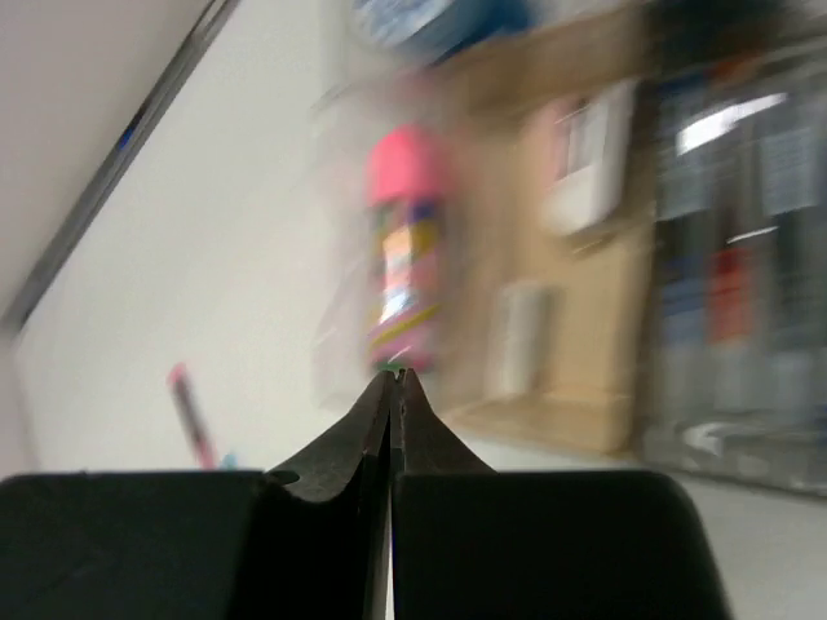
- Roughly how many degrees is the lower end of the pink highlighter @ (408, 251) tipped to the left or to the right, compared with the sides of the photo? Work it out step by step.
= Ends: lower (406, 371); upper (409, 125)
Result: 1 deg left
